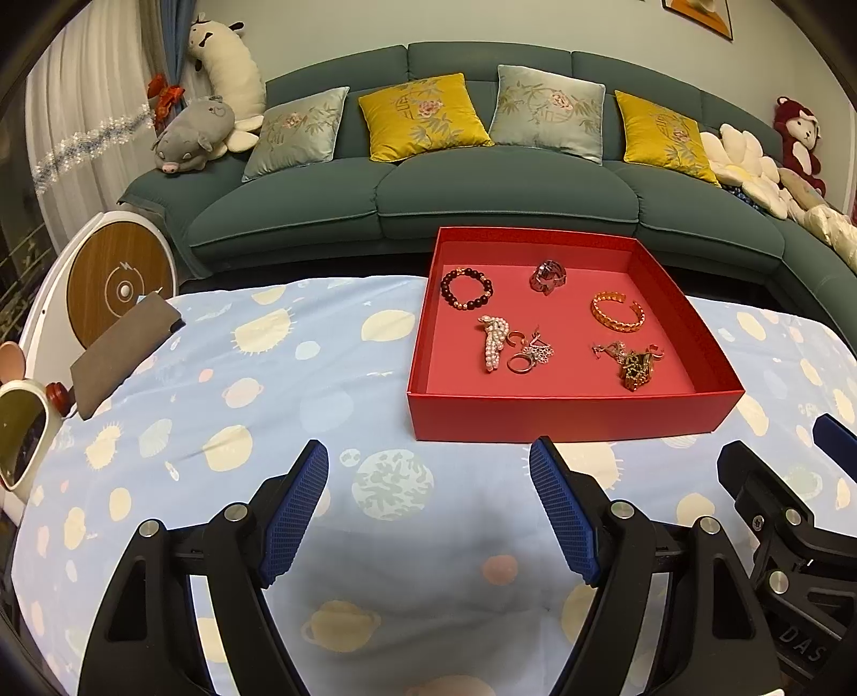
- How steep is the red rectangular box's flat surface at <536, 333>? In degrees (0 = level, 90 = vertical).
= 0°
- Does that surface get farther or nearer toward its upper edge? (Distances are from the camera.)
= farther
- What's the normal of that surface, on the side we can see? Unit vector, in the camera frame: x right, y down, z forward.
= (-0.08, -0.72, -0.69)
